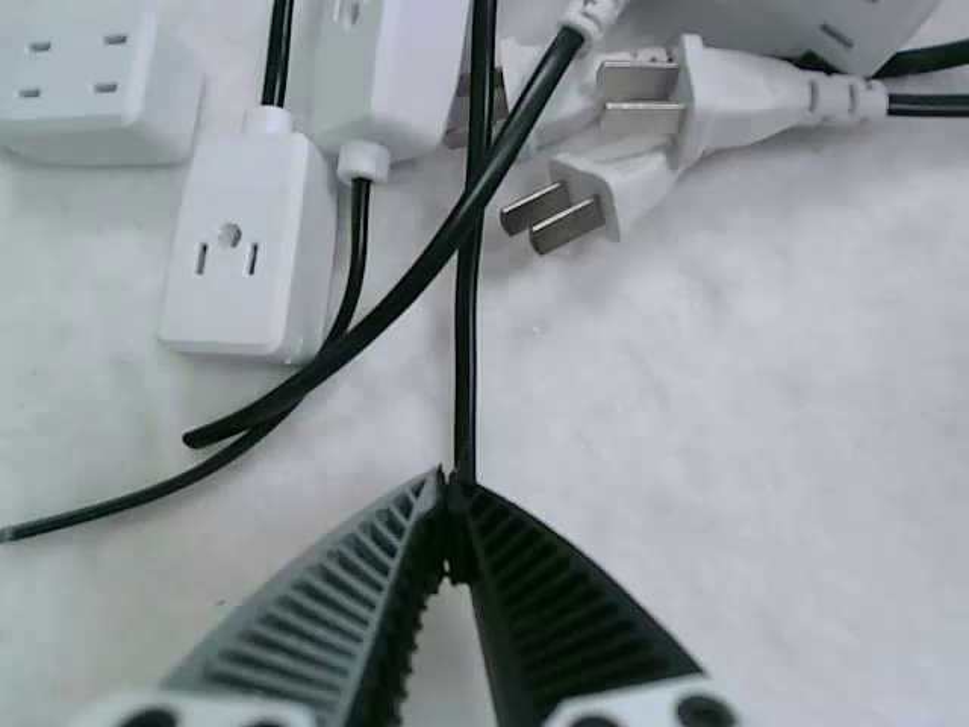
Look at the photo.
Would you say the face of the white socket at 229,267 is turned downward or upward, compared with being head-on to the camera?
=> up
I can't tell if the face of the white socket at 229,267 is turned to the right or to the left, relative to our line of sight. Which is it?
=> left
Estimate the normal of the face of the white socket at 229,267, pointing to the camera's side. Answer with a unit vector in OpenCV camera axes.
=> [-0.21, -0.16, -0.97]
